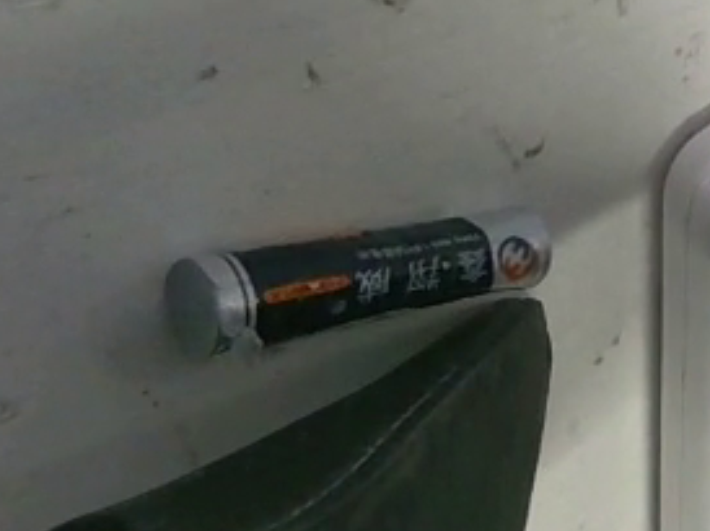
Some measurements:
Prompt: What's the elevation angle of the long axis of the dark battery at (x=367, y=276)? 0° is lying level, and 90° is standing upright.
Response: 1°

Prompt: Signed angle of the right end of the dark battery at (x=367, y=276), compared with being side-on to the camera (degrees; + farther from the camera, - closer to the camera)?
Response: 36

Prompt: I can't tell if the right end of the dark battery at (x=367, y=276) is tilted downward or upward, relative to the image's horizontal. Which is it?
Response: up

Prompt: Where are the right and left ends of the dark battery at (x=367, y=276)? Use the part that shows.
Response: (x=549, y=238) and (x=166, y=318)

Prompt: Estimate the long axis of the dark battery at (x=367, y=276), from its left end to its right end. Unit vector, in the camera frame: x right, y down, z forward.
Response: x=0.81, y=-0.16, z=0.56

